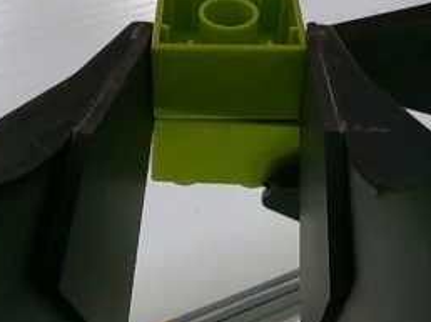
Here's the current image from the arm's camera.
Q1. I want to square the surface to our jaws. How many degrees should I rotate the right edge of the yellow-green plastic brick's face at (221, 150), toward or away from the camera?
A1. Turn it toward the camera by 1 degree.

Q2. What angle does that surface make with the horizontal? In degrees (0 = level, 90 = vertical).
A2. 27 degrees.

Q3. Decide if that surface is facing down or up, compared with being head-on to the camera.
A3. Down.

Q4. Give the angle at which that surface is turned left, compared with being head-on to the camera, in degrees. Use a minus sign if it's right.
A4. 1

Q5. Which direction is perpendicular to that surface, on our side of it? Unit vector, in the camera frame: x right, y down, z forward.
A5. (-0.02, 0.76, -0.65)

